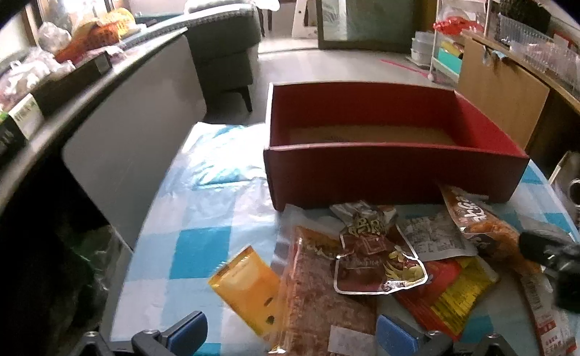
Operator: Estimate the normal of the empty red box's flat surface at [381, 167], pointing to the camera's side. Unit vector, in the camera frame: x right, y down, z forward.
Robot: x=0.06, y=0.60, z=-0.80
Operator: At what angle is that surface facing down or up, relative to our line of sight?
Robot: Down by 37 degrees
